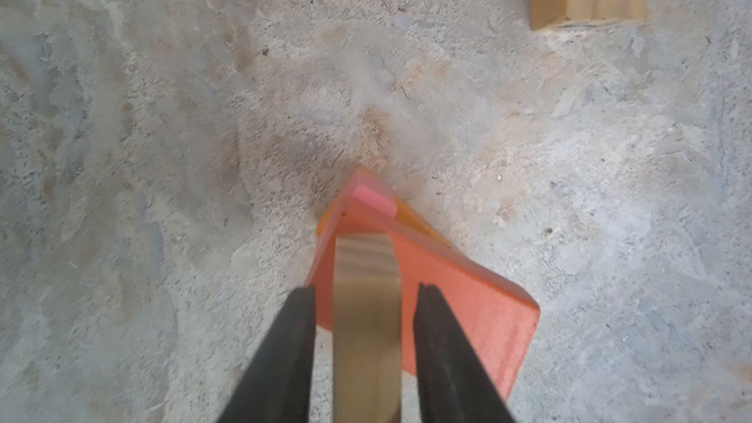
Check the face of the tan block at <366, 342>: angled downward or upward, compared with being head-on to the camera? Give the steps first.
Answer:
Normal (right, down, forward): x=0.09, y=0.21, z=-0.97
Result: Down.
